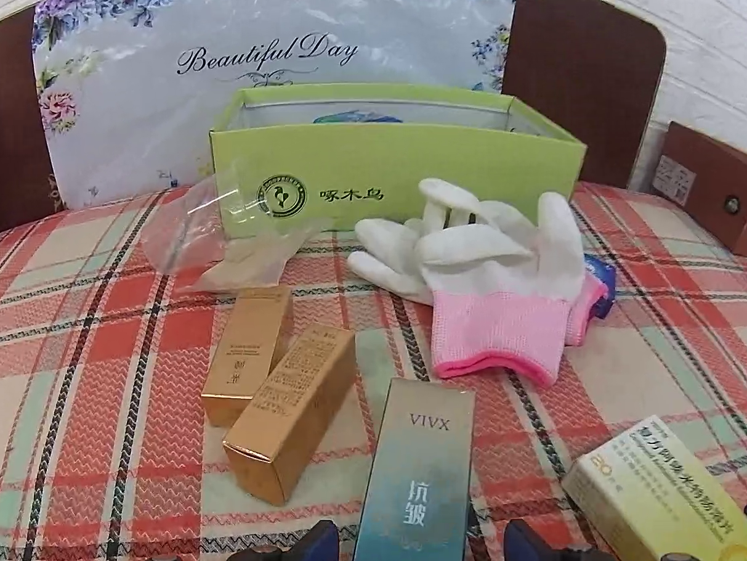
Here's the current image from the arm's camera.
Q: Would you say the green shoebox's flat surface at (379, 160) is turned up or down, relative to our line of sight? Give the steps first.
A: Normal (right, down, forward): x=0.13, y=0.59, z=-0.80
Result: down
